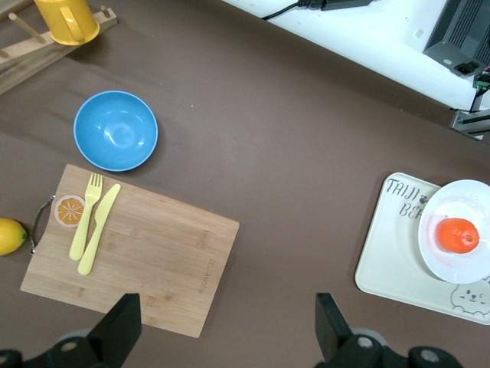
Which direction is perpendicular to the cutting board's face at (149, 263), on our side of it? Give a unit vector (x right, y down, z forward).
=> x=0.14, y=0.02, z=-0.99
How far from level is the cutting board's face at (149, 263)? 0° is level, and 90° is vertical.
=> 1 degree
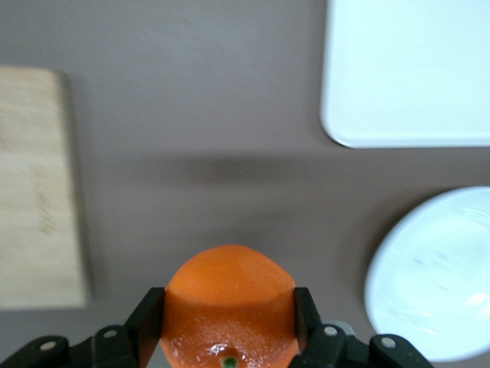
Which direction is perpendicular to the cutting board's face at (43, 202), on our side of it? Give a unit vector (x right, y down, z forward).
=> x=0.10, y=0.26, z=-0.96
